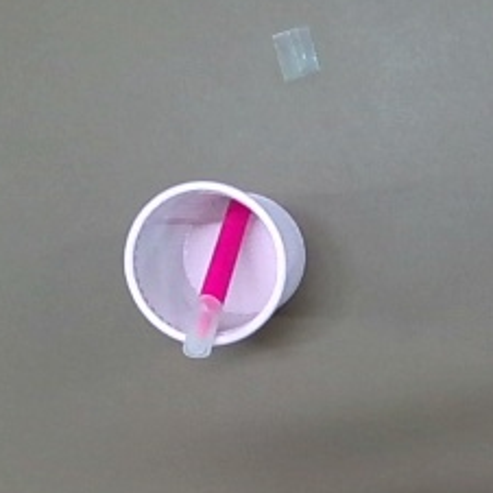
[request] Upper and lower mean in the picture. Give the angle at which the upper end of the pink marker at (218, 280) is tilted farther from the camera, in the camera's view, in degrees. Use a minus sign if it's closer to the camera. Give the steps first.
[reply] Ends: upper (242, 202); lower (195, 357)
Axis, lower to upper (right, down, forward): x=0.19, y=-0.67, z=0.72
Result: 44
